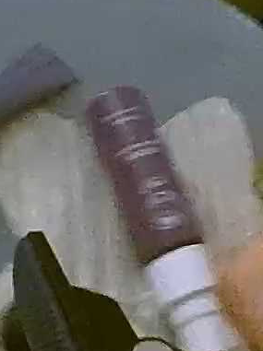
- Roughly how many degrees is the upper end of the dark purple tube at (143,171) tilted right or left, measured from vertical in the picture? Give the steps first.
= Ends: upper (110,88); lower (172,254)
Result: 21 degrees left
